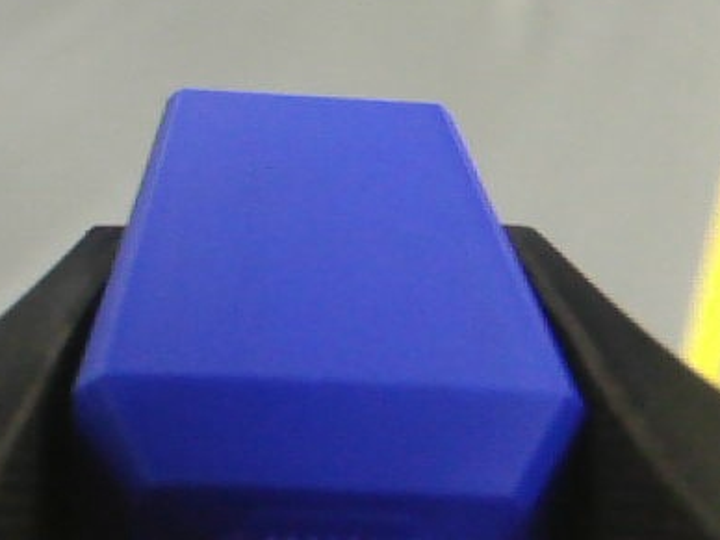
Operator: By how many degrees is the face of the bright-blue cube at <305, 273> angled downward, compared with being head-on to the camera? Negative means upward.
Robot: -52
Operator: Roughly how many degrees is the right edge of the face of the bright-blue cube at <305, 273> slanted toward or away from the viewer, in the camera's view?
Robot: away from the viewer by 8°
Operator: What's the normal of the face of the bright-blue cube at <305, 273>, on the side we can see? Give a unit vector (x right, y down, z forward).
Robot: [0.11, -0.79, -0.60]
